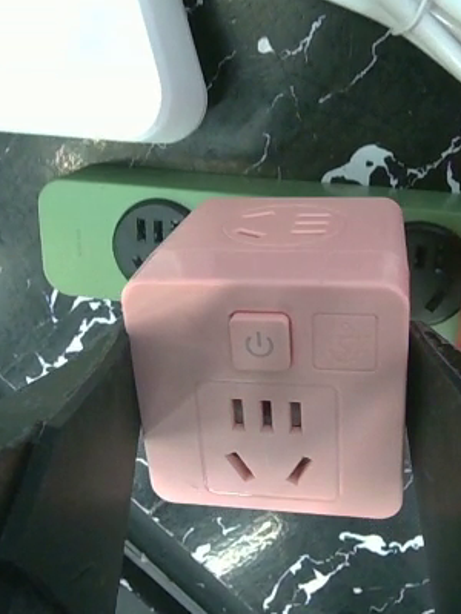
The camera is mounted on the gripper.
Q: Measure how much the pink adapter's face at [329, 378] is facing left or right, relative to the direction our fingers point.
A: Left by 8 deg
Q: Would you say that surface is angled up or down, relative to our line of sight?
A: Down
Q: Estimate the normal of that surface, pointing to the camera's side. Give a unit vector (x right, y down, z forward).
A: x=-0.20, y=0.43, z=-0.88
